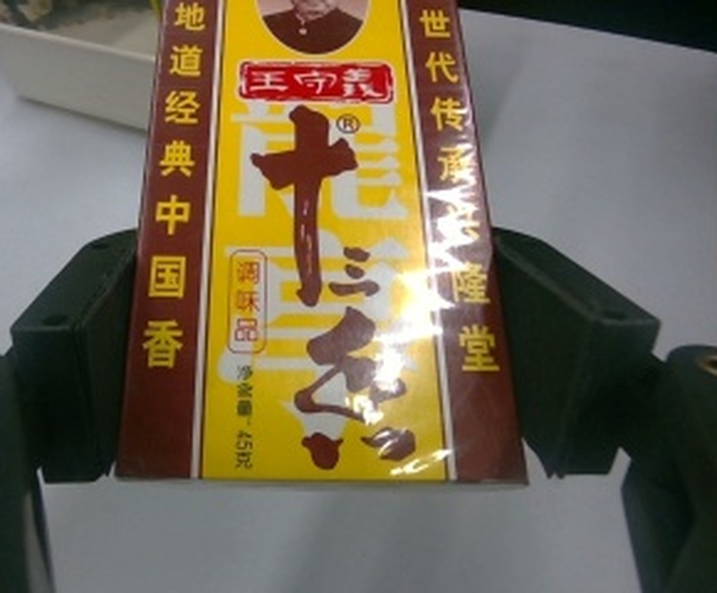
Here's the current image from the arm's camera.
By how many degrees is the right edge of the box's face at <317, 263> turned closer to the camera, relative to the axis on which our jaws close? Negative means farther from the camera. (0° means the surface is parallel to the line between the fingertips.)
-1
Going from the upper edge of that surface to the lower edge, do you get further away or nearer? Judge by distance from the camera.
Nearer
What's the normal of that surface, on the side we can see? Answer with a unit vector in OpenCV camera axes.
x=0.16, y=-0.34, z=-0.93
